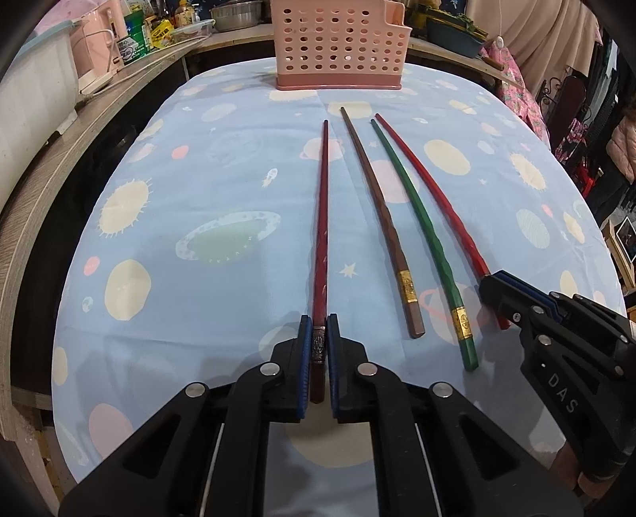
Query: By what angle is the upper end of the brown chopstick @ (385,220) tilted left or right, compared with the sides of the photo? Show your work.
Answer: Ends: upper (341,107); lower (418,337)
Result: 18 degrees left
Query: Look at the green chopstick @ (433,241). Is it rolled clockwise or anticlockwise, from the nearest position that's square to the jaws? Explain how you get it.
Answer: Ends: upper (371,119); lower (472,370)
Axis, lower to upper (right, down, forward): (-0.14, -0.87, 0.47)
Fingers: (-0.01, -0.27, 0.96)
Result: Anticlockwise
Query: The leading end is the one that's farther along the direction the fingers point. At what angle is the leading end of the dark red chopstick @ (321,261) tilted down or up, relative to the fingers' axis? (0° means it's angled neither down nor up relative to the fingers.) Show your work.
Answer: Ends: upper (326,120); lower (316,403)
Axis, lower to upper (right, down, forward): (0.04, -0.87, 0.48)
Fingers: (-0.01, -0.27, 0.96)
Result: 46 degrees up
